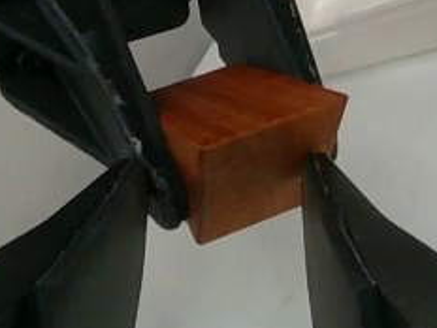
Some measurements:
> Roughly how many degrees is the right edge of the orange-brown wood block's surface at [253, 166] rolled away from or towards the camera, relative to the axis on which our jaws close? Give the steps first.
Normal (right, down, forward): x=0.29, y=0.71, z=-0.64
Line between the fingertips: x=1.00, y=-0.01, z=-0.05
Result: Away from the camera by 19°
